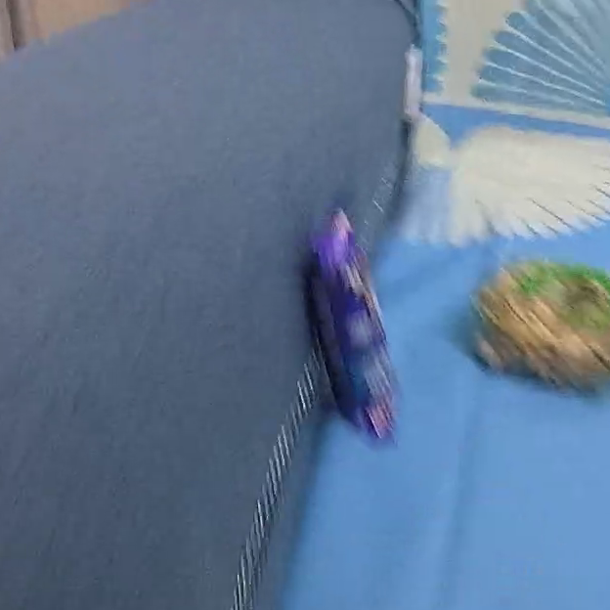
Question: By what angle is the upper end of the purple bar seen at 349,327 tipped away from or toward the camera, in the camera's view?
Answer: Toward by 43 degrees

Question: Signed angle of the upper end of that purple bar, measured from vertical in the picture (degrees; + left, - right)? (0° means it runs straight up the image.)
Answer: 12

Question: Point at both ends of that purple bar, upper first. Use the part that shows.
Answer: 325,213 and 375,441

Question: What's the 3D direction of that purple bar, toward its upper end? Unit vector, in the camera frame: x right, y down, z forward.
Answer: (-0.21, -0.75, -0.63)

